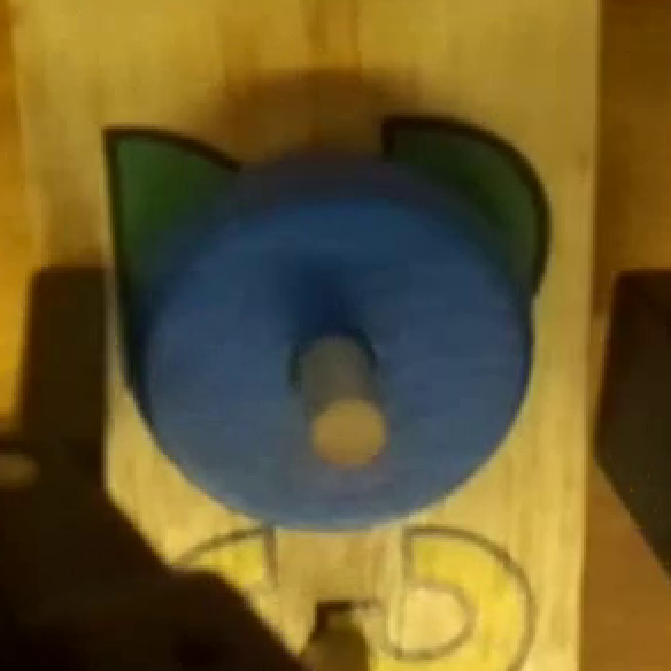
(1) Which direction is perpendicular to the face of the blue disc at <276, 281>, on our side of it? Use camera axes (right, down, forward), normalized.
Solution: [0.06, 0.45, -0.89]
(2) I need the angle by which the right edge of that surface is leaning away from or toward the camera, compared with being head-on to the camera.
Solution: 2 degrees away from the camera.
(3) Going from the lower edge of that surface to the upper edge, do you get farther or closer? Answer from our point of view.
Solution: Closer.
